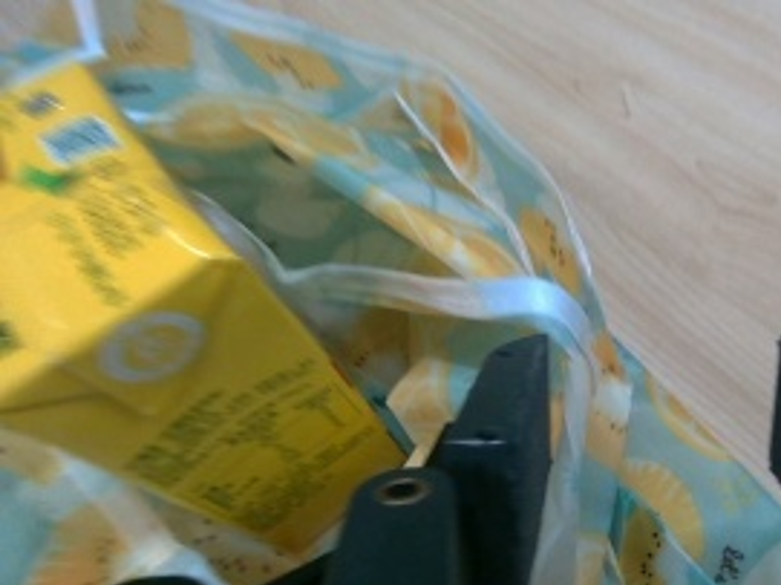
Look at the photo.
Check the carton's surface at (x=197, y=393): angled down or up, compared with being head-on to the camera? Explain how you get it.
Normal (right, down, forward): [0.54, 0.58, -0.61]
Result: Down.
